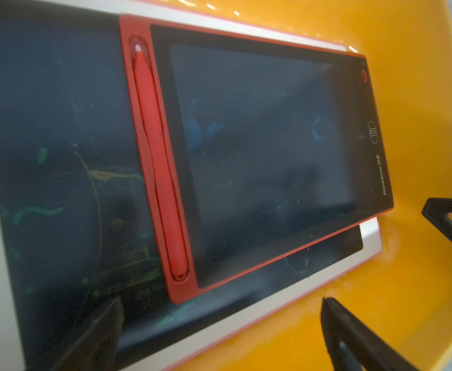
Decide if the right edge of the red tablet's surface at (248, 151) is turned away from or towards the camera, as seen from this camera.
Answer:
Away from the camera.
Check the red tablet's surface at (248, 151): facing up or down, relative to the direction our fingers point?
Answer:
Up.
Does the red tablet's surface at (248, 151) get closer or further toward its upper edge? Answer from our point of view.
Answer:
Further.
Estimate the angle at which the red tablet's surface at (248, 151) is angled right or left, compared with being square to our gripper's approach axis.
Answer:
30° right.
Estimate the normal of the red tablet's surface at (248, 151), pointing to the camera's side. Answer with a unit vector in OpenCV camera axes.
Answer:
(0.45, -0.09, -0.89)
